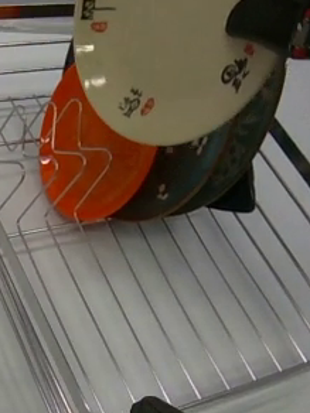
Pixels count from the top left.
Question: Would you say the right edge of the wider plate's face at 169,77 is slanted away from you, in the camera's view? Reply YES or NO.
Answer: NO

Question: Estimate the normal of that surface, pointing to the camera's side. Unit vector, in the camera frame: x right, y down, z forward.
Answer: (-0.53, 0.08, -0.85)

